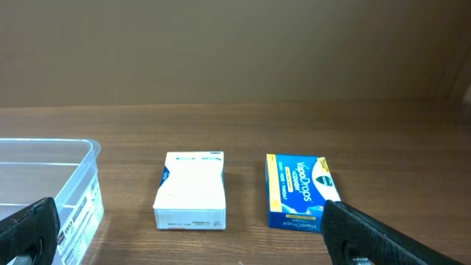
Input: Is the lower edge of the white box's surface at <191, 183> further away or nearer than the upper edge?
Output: Nearer
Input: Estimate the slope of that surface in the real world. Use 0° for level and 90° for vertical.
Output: 1°
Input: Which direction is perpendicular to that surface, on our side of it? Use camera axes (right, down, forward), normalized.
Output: [0.02, -0.85, -0.52]
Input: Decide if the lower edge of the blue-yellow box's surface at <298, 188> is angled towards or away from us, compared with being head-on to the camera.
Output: Towards us
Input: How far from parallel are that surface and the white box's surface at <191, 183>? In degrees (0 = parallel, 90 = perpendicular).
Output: 2°
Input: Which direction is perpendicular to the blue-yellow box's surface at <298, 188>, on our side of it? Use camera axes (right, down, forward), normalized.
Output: [-0.01, -0.84, -0.54]
